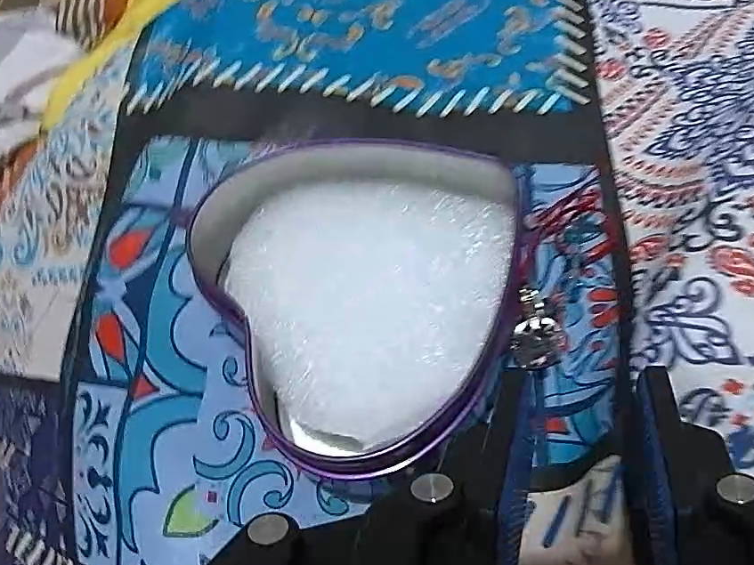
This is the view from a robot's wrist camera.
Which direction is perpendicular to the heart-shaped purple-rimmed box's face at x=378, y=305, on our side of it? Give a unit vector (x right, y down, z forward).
[-0.22, -0.52, -0.83]
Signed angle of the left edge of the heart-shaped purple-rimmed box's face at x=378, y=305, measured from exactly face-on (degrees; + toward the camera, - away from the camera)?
-15
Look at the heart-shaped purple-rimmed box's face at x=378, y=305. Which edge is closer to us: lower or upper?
Lower
